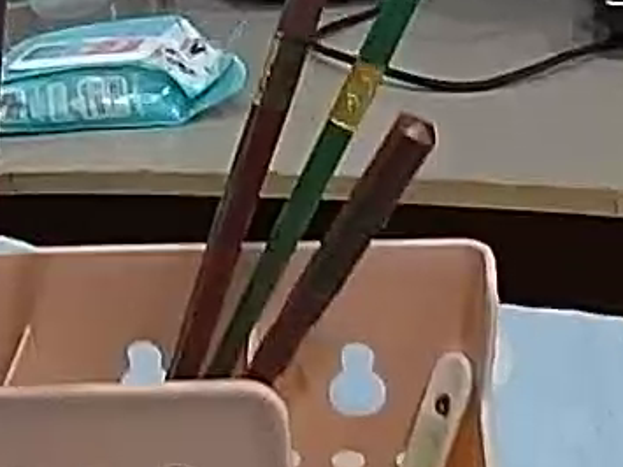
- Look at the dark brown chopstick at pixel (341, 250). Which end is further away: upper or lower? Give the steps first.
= Ends: lower (257, 380); upper (423, 119)
Axis, upper to lower (right, down, forward): x=-0.40, y=0.67, z=0.62
Result: lower
